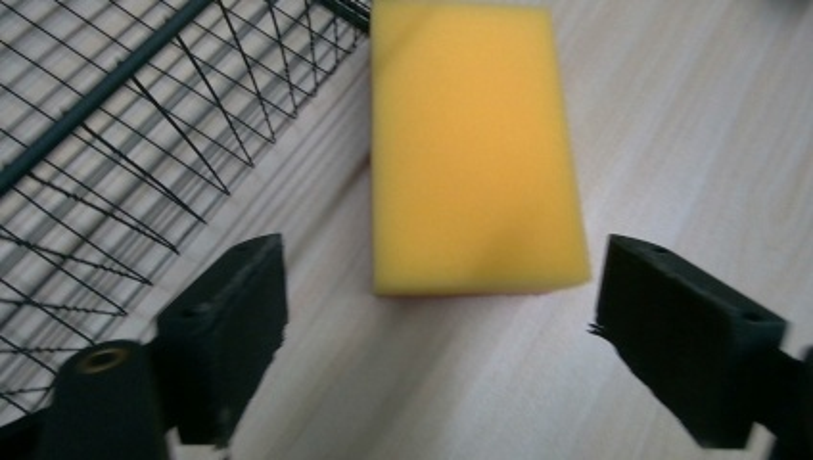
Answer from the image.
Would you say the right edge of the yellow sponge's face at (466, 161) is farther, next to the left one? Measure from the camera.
yes
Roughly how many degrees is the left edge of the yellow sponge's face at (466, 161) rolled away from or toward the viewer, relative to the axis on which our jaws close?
toward the viewer by 6°
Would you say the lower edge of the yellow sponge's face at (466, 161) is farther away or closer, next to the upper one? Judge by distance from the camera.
closer
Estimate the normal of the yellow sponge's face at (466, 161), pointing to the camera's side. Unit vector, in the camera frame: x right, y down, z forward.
[0.10, -0.26, -0.96]
